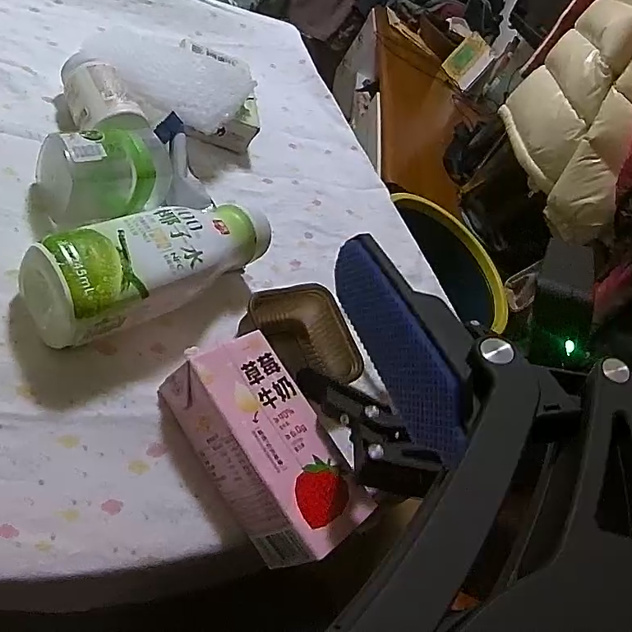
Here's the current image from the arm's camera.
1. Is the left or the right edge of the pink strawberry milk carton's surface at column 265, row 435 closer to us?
left
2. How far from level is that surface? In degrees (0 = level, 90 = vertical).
5 deg
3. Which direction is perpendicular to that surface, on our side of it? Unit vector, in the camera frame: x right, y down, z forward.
(0.51, -0.50, -0.70)
